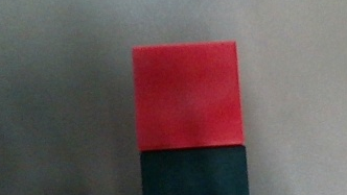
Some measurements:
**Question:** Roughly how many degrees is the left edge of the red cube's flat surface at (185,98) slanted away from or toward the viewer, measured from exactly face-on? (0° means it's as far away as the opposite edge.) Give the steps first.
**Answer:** Normal (right, down, forward): [-0.07, -0.25, -0.97]
Result: away by 2 degrees

